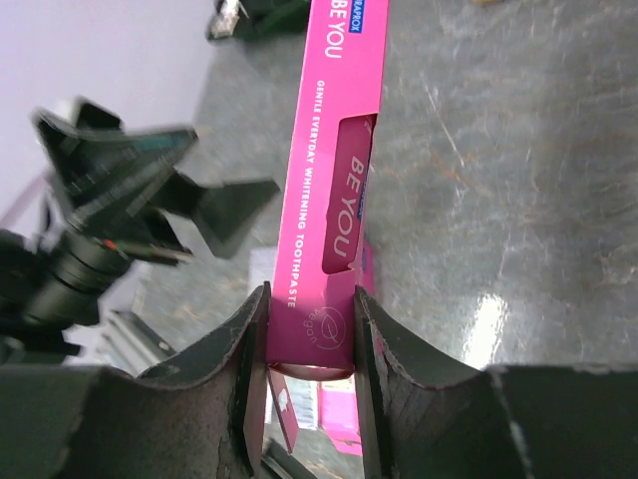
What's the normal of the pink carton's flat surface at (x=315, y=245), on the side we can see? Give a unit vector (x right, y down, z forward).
(0.00, -0.25, -0.97)
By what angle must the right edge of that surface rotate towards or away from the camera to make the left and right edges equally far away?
0°
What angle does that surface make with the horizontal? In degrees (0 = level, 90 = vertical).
40°
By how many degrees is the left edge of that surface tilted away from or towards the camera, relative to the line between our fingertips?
0°
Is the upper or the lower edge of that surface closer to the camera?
lower
